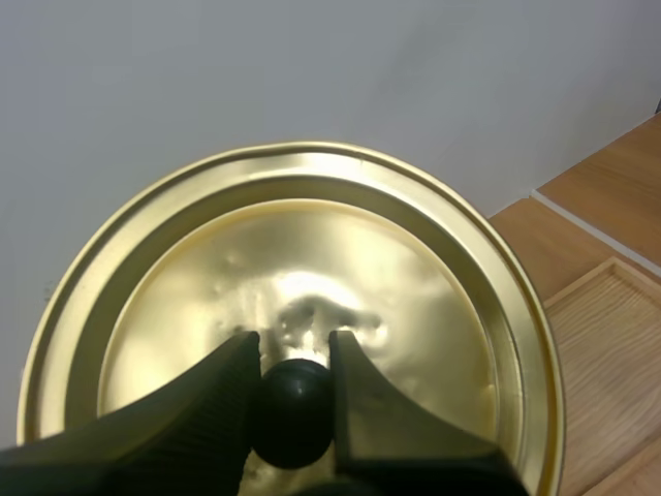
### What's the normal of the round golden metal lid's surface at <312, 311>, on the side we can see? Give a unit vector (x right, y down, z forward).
[0.00, -0.15, -0.99]

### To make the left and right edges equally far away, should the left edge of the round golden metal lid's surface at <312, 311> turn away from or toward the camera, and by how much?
turn it 2 degrees toward the camera

